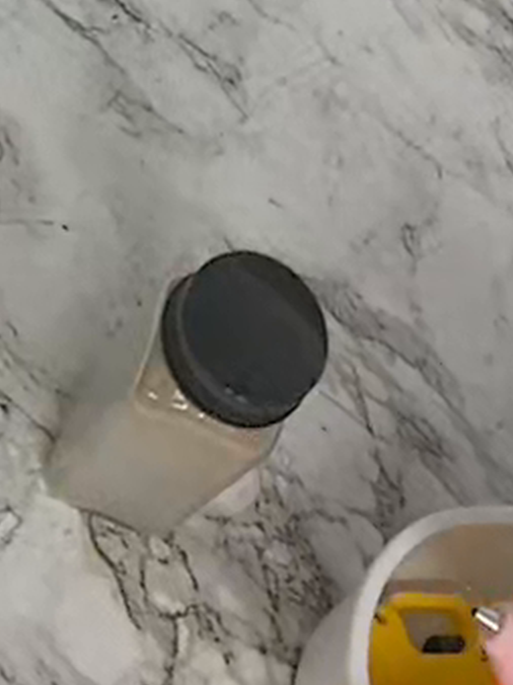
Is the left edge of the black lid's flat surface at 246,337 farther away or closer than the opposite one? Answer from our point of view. Closer
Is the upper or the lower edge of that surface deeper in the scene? The upper edge
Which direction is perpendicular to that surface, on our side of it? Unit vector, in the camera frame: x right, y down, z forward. x=0.39, y=-0.28, z=-0.88
